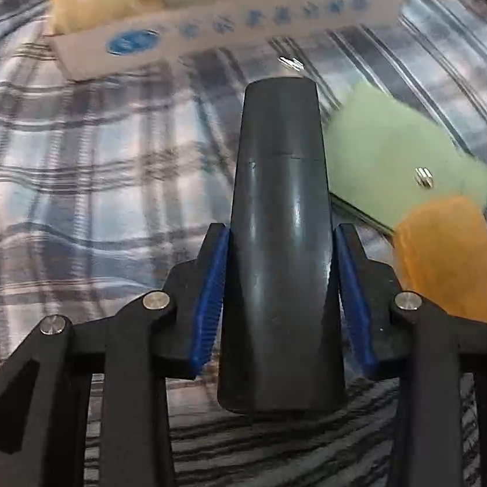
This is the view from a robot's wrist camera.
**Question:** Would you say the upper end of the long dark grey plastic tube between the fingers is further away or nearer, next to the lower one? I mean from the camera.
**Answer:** Further away

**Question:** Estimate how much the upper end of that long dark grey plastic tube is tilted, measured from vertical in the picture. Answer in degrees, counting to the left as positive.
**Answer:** -2

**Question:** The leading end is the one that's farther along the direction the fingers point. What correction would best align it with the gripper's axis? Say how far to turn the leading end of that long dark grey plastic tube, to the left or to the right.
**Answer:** Turn it 2 degrees left

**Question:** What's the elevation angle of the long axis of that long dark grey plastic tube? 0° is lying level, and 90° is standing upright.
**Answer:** 7 degrees

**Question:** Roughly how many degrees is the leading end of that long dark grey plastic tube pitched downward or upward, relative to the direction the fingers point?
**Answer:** 32 degrees up

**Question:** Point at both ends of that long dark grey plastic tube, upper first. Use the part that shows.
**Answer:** (286, 77) and (277, 415)

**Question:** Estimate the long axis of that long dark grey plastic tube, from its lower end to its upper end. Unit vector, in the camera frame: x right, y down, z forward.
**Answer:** x=0.08, y=-0.90, z=0.43

